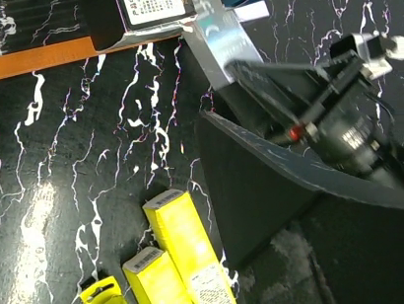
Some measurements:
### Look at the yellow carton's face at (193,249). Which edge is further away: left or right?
right

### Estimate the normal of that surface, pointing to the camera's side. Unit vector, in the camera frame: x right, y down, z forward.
[0.55, 0.04, -0.83]

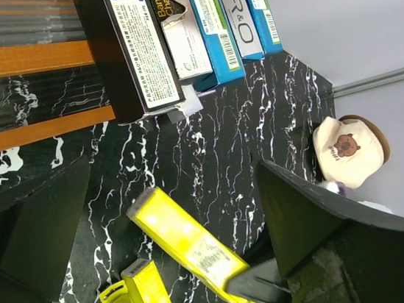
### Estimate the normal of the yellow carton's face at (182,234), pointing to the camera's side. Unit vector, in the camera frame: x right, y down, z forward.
[0.49, -0.07, -0.87]

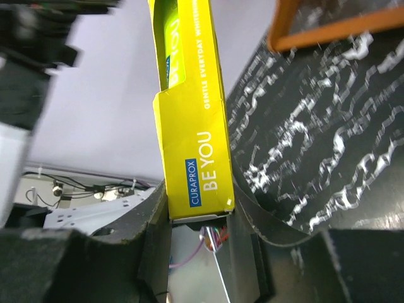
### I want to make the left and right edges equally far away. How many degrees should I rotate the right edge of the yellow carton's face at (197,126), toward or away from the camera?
turn it 2 deg away from the camera

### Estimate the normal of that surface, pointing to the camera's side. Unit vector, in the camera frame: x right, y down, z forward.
[-0.02, -0.13, -0.99]

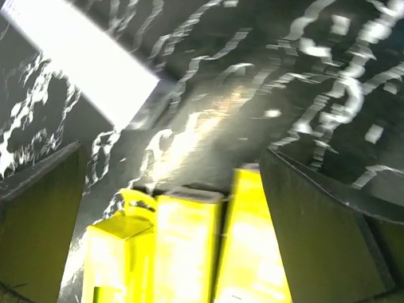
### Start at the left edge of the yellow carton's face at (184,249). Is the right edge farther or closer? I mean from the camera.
closer

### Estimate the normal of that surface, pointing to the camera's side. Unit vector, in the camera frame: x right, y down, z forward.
[-0.26, 0.06, -0.96]

